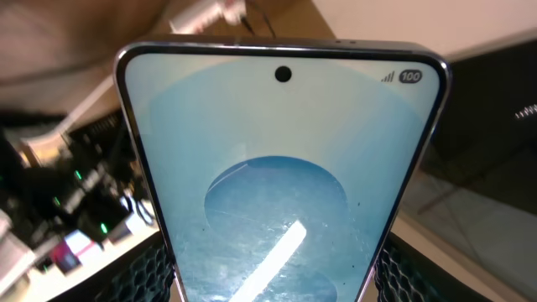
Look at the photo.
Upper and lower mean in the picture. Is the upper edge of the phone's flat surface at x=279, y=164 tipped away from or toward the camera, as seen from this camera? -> toward
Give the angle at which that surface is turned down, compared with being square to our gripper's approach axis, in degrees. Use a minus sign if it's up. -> 7
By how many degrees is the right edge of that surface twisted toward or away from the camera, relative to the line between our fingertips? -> 0 deg
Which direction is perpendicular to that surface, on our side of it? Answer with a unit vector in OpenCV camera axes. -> [-0.02, 0.54, -0.84]
